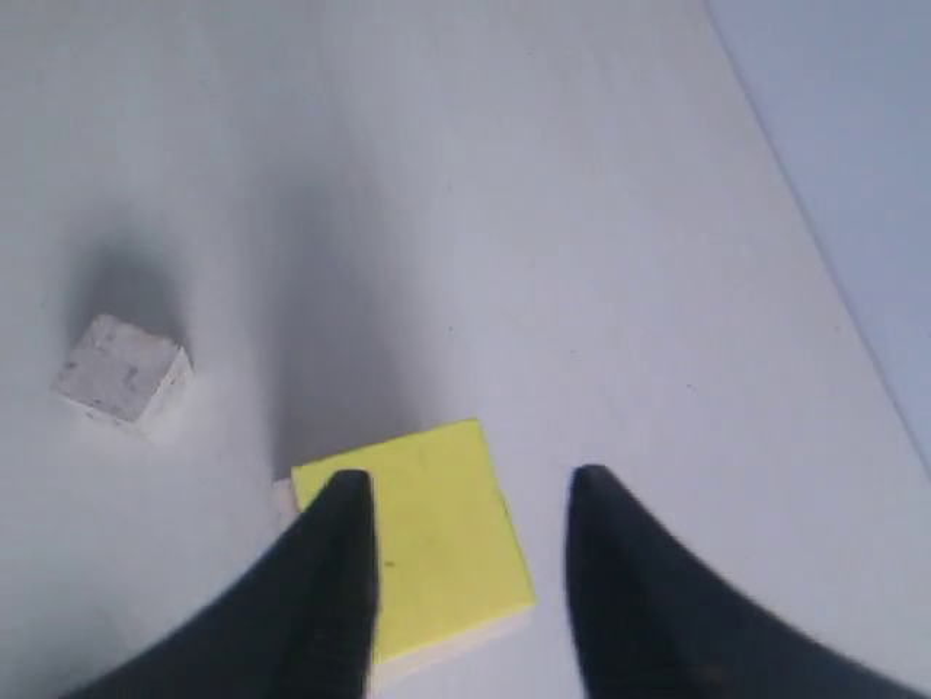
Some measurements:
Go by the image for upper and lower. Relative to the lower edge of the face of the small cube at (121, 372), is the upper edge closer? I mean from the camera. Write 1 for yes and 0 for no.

0

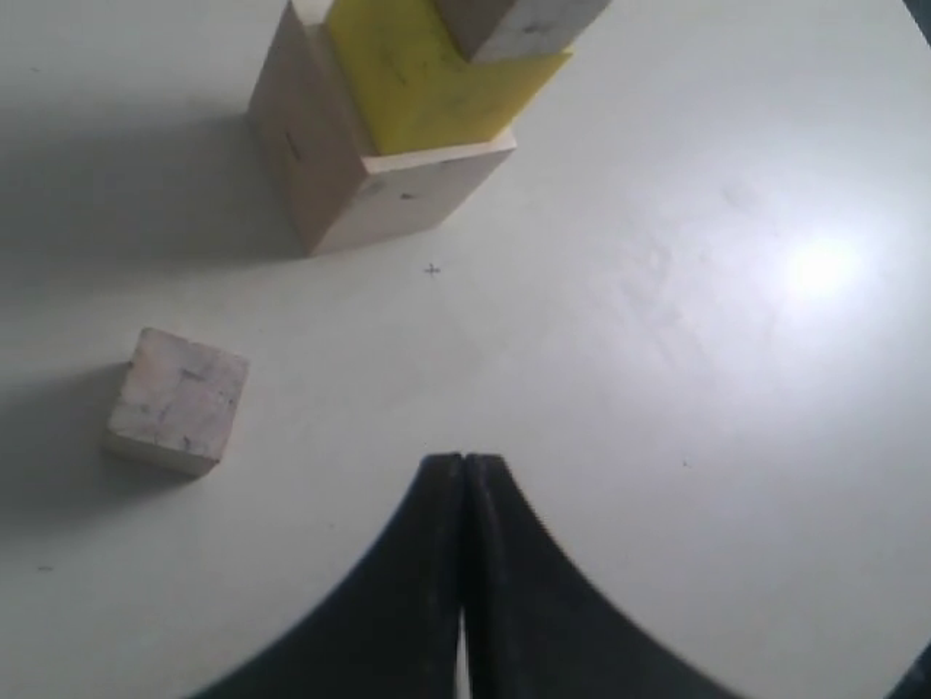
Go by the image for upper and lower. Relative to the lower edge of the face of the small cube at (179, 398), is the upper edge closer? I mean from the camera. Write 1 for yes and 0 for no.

0

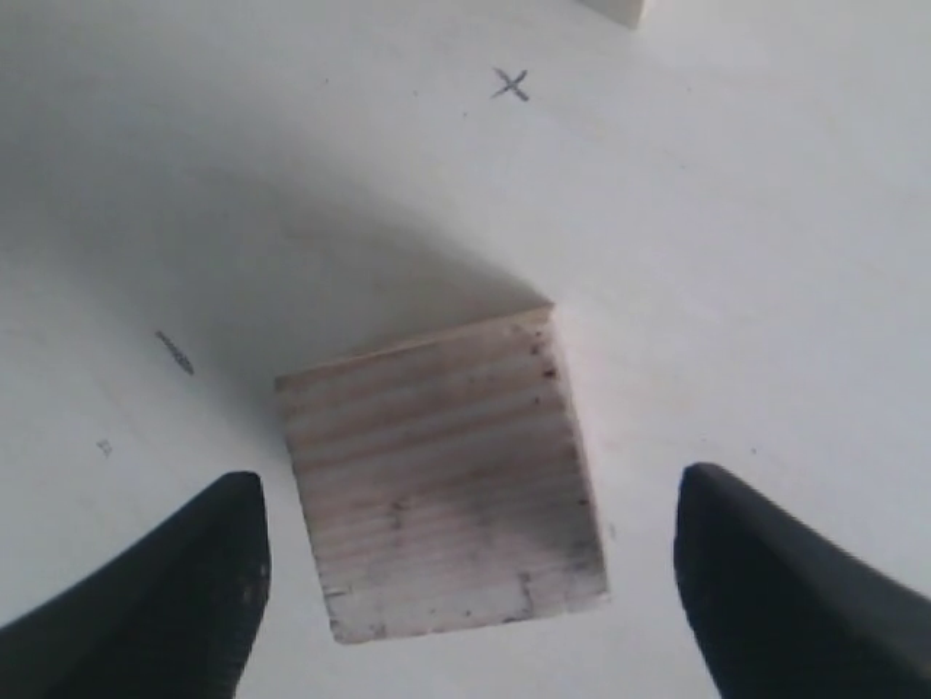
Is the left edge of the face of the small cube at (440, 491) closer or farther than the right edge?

farther

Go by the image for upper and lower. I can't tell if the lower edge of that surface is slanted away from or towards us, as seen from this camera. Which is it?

away

